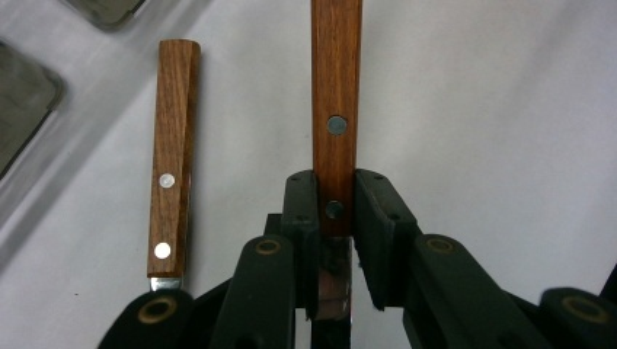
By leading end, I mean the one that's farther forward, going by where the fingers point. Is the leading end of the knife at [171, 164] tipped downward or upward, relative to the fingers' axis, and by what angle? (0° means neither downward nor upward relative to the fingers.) 64° up
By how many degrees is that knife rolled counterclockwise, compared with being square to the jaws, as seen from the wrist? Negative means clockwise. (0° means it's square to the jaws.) -1
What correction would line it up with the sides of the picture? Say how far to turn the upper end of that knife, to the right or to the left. turn it 4° left
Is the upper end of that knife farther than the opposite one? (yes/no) yes
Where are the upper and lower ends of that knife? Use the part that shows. [181, 39] and [163, 289]
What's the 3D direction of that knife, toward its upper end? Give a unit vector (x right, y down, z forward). (0.01, -0.99, 0.14)
